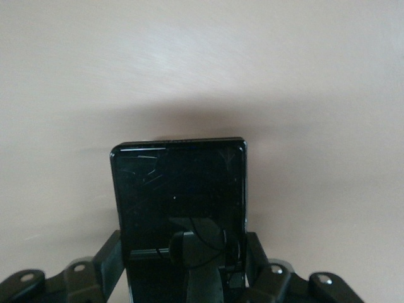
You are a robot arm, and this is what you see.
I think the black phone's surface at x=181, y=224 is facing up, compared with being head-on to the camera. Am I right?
nope
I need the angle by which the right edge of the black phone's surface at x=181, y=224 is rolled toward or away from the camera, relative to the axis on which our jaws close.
away by 1 degree
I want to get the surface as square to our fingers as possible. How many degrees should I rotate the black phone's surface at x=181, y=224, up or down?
turn it up by 6 degrees
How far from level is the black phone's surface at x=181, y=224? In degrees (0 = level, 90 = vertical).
1 degree
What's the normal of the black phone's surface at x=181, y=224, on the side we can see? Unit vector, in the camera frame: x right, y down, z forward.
x=0.02, y=0.22, z=-0.98
